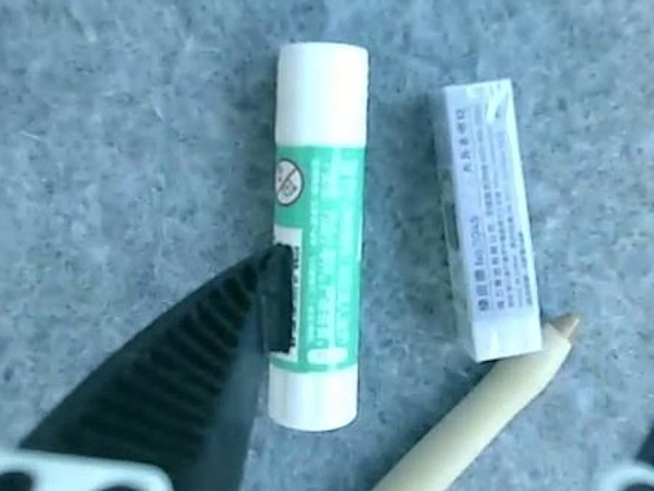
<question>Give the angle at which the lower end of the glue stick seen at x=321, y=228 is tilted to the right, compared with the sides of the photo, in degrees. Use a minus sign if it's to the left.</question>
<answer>1</answer>
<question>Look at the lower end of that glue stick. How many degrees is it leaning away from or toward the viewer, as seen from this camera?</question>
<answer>away from the viewer by 7 degrees</answer>
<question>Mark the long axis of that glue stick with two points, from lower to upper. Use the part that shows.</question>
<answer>x=323, y=431 and x=319, y=43</answer>
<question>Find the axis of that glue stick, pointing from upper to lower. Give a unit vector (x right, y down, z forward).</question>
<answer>x=0.01, y=0.99, z=0.13</answer>
